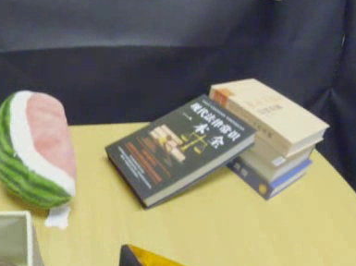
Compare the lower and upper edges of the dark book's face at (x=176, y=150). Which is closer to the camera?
lower

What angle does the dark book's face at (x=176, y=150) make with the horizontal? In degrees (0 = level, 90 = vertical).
20°

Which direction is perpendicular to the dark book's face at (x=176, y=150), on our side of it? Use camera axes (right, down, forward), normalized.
[-0.09, -0.68, -0.73]

